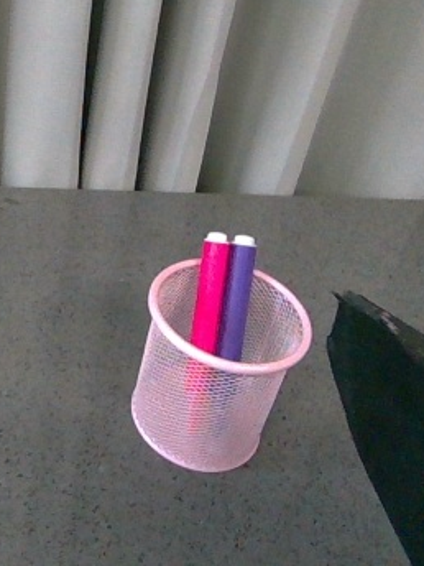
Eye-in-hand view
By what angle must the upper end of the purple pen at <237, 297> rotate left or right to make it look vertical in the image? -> Turn it 8 degrees left
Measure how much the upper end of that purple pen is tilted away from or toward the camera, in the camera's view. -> 7 degrees toward the camera
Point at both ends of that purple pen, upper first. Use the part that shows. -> <245, 235> and <228, 359>
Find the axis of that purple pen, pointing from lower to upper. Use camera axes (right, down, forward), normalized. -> [0.15, -0.98, -0.11]
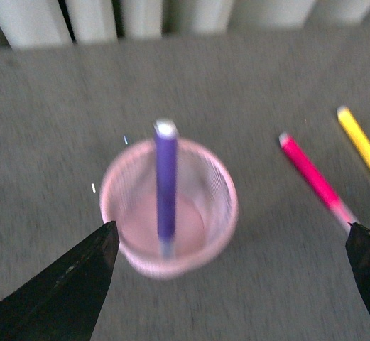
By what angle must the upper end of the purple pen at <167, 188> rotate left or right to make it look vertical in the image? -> Turn it 1 degree left
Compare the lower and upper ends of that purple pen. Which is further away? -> The lower end
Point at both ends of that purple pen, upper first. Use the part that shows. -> <168, 119> and <165, 258>
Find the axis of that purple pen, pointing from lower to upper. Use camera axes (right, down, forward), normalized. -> [0.05, -0.83, -0.55]
